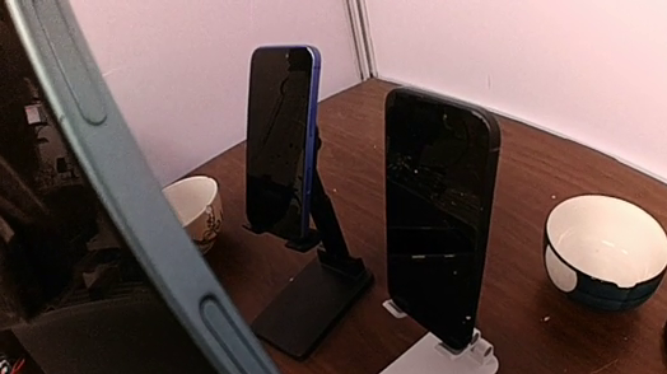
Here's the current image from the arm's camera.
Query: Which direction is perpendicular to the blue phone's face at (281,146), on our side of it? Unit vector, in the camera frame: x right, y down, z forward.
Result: [-0.68, 0.16, -0.72]
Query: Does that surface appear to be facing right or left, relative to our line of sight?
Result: left
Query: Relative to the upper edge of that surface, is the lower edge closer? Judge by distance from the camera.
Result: no
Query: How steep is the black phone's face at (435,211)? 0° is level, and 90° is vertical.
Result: 78°
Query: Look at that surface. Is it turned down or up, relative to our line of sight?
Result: down
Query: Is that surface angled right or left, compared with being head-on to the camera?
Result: left
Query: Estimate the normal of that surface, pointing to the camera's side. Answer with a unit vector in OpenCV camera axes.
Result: [-0.82, 0.30, -0.49]
